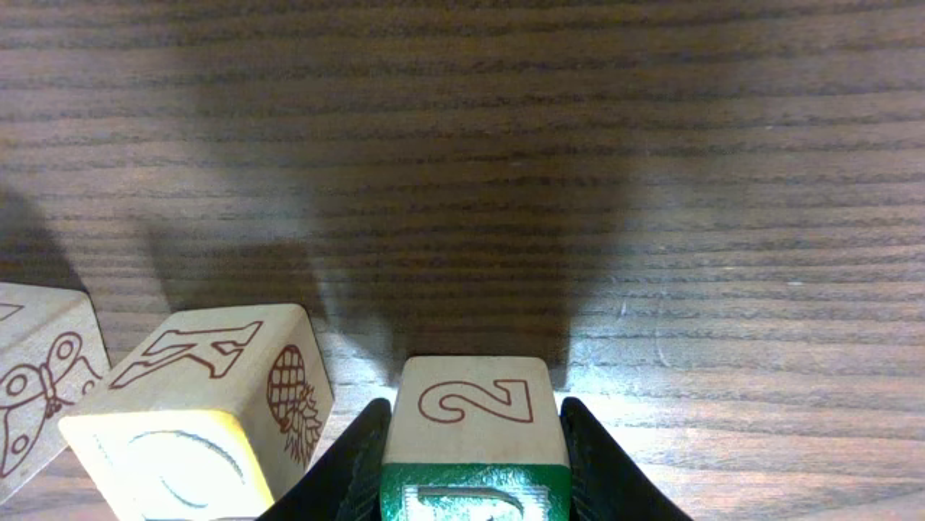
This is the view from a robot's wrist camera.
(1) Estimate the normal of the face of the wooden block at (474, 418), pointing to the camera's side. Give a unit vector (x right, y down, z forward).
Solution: x=-0.01, y=-0.92, z=-0.39
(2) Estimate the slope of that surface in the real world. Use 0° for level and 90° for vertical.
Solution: 87°.
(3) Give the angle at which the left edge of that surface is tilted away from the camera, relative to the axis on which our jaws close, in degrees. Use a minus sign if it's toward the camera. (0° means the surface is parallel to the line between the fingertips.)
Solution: 1
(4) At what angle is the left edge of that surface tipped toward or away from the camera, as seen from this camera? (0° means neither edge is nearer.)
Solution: 0°.
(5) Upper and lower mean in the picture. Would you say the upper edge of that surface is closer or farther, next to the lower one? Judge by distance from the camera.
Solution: Farther.
